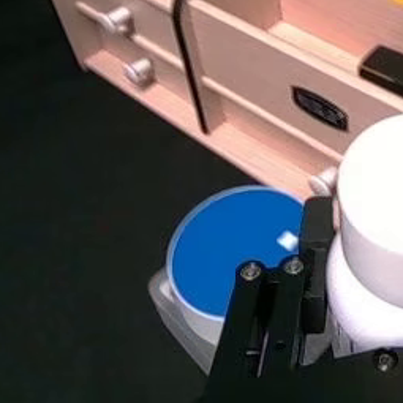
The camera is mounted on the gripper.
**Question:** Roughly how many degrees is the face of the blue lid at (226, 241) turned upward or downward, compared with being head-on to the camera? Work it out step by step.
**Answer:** Normal (right, down, forward): x=-0.22, y=-0.63, z=-0.74
Result: up by 37 deg

